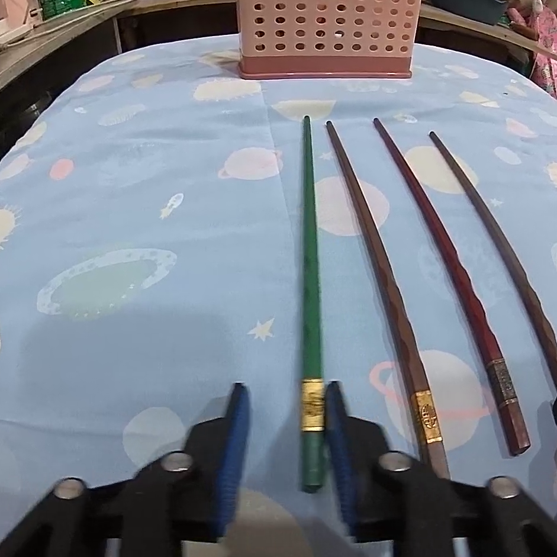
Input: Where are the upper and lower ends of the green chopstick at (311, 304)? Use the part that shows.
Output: (306, 116) and (311, 492)
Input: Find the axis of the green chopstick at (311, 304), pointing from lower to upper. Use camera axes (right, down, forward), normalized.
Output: [0.04, -0.78, 0.62]
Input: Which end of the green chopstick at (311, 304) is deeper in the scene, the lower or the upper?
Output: The upper end.
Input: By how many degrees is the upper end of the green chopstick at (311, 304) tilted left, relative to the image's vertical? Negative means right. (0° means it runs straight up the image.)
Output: 1
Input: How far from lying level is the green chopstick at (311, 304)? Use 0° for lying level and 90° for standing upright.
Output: 0 degrees.
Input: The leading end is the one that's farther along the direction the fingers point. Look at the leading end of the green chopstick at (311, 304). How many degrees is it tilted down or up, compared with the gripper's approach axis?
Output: 39 degrees up.
